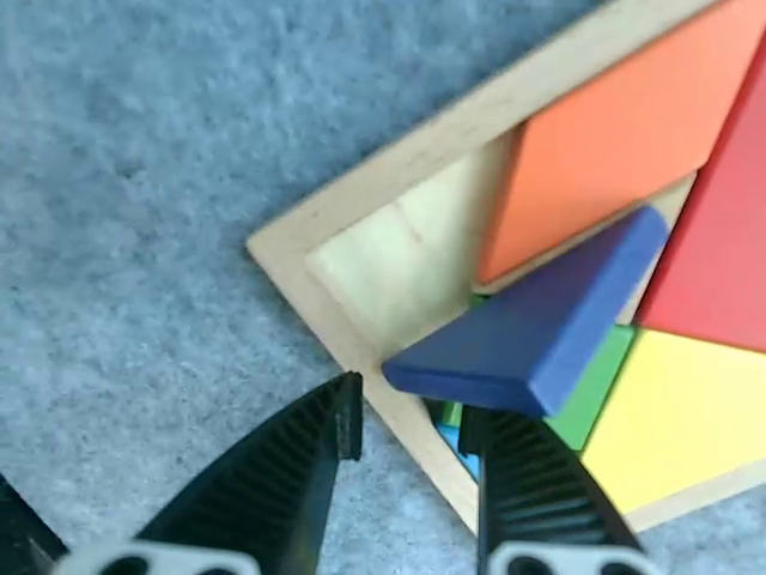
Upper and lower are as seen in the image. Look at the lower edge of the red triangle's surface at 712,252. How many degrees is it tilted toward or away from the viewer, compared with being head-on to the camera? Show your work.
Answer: Normal (right, down, forward): (-0.04, 0.42, -0.91)
Result: Away by 24°
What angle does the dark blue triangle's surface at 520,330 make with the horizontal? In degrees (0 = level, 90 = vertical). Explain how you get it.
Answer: Normal (right, down, forward): (-0.61, -0.75, -0.27)
Up: (-0.05, 0.41, -0.91)
Result: 88°
